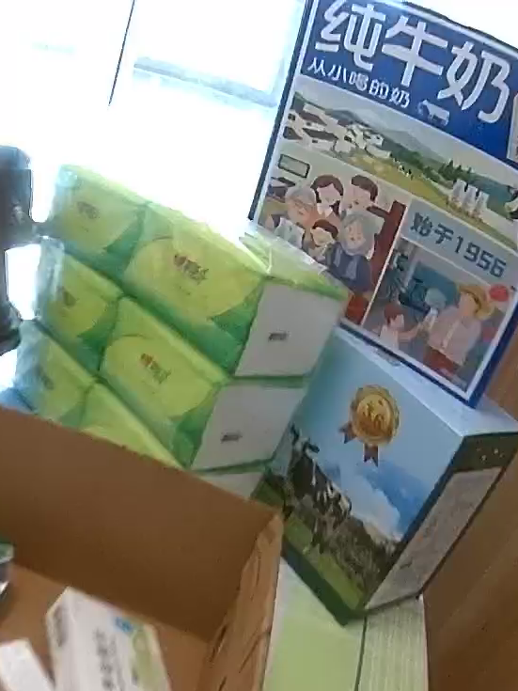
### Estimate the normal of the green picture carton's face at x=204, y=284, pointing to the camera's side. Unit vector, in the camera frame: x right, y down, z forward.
(-0.66, -0.01, -0.75)

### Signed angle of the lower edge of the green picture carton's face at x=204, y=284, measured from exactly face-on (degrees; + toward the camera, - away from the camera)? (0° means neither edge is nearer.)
4

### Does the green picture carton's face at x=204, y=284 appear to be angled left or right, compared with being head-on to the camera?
left

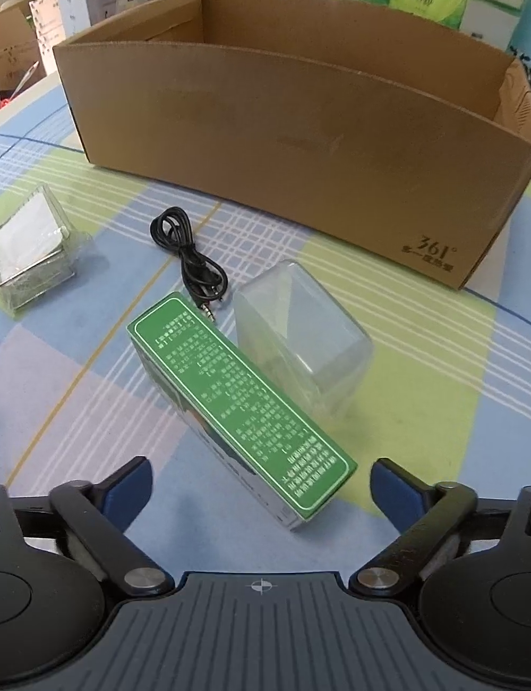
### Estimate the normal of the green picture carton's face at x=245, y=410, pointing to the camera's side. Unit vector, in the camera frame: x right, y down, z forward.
(0.00, -0.46, -0.89)

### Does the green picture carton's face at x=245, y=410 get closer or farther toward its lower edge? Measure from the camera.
closer

